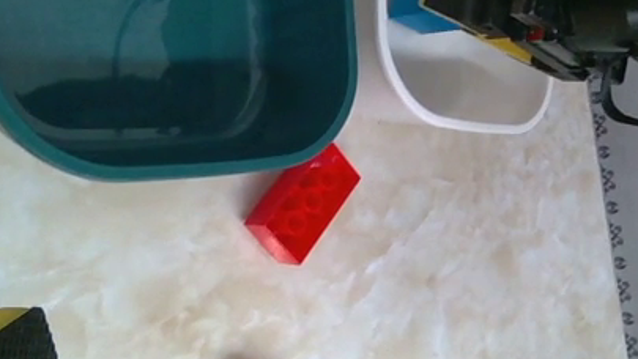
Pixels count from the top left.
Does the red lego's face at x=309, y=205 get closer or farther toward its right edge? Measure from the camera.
farther
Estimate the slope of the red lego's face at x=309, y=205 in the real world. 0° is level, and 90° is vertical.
4 degrees
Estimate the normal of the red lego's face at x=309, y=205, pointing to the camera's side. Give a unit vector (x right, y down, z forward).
[0.57, -0.06, -0.82]
